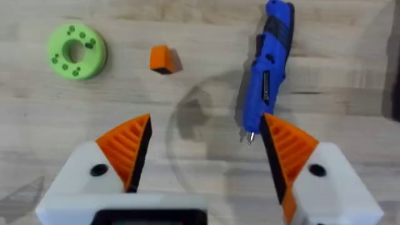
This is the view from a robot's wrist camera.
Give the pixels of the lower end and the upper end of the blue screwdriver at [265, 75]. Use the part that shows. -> [246, 141] and [287, 1]
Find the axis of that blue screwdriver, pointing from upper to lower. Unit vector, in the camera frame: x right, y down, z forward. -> (-0.27, 0.96, 0.04)
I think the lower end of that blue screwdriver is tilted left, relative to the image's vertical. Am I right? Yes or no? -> yes
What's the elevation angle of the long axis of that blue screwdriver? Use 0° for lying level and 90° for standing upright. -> 2 deg
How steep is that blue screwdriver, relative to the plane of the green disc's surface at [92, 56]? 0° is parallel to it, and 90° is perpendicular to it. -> 3 deg
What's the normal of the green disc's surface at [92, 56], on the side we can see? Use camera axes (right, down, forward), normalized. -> (-0.03, 0.09, -1.00)
